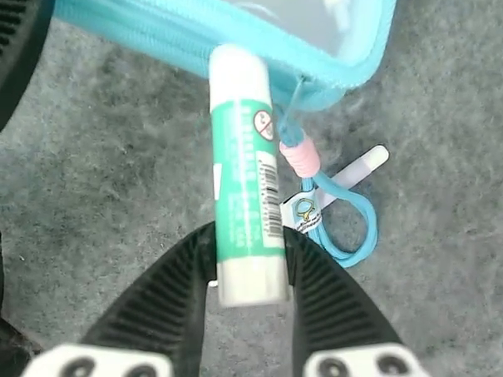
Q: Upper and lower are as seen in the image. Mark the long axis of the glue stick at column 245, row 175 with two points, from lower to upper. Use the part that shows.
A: column 256, row 304 and column 234, row 44
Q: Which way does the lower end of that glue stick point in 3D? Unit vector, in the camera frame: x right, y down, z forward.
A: [0.08, 0.95, -0.29]
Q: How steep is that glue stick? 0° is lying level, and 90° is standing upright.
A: 33 deg
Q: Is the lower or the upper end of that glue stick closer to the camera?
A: lower
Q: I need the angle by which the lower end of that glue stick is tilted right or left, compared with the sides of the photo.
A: right by 5 deg
